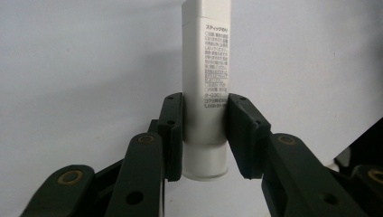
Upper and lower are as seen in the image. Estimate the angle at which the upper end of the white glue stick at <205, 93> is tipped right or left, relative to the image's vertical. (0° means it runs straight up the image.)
1° right

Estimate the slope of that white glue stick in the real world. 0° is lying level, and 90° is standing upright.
2°

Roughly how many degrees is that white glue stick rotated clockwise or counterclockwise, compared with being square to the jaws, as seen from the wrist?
1° clockwise

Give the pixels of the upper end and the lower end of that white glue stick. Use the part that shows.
<207, 0> and <203, 180>

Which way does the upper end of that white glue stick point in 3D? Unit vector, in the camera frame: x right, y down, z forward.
x=0.02, y=-1.00, z=-0.05

